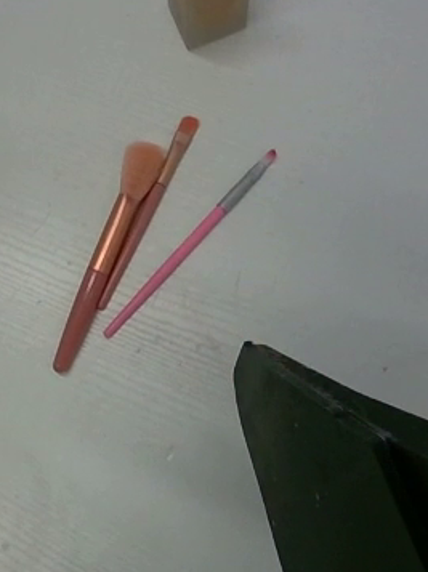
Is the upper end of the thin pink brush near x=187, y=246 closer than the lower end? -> No
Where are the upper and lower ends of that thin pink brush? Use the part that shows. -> x=275, y=151 and x=105, y=336
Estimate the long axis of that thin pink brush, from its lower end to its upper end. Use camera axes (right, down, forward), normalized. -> [0.65, -0.74, 0.18]
